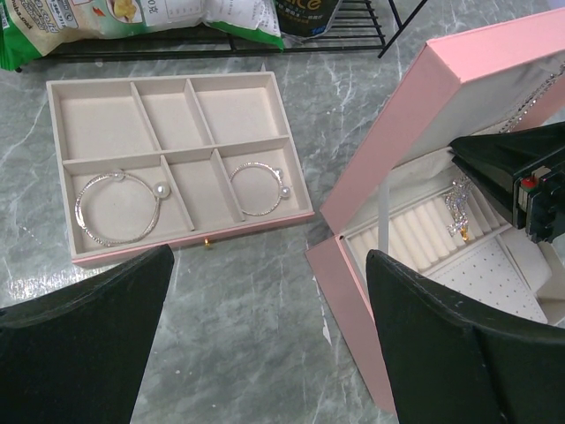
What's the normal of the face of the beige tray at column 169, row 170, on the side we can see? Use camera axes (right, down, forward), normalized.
[0.31, -0.25, -0.92]

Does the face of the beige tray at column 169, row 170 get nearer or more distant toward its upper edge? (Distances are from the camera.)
more distant

